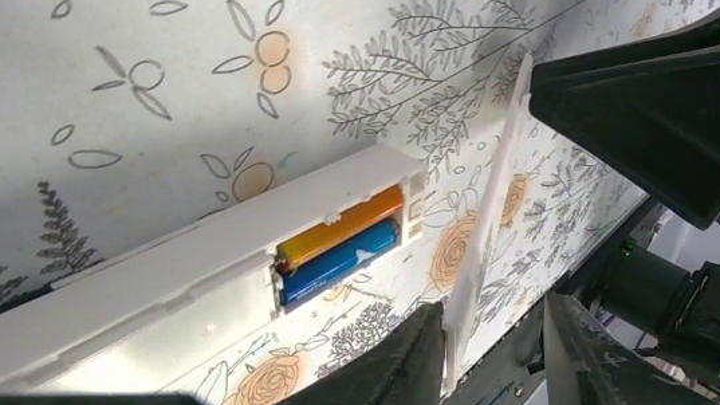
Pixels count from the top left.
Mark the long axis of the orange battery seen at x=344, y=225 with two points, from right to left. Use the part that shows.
x=403, y=193 and x=283, y=260
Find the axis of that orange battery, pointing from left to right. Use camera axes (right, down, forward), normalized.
[0.73, -0.40, 0.55]
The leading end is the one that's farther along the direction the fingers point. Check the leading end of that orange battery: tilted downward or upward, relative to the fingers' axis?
down
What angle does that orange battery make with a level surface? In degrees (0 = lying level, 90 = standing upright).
0 deg
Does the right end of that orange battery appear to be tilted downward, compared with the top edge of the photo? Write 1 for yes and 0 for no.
0
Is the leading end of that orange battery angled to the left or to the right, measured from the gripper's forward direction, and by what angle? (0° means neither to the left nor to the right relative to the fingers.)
36 deg right
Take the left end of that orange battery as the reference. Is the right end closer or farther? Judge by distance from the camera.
farther
